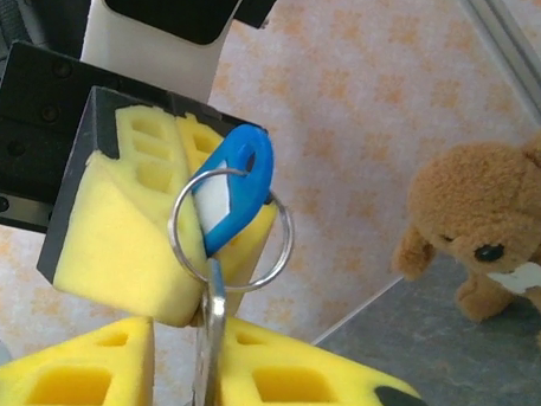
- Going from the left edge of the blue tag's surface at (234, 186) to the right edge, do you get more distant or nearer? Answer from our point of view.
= Nearer.
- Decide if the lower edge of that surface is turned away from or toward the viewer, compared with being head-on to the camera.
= Toward.
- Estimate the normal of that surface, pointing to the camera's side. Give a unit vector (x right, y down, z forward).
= (-0.79, -0.24, -0.57)
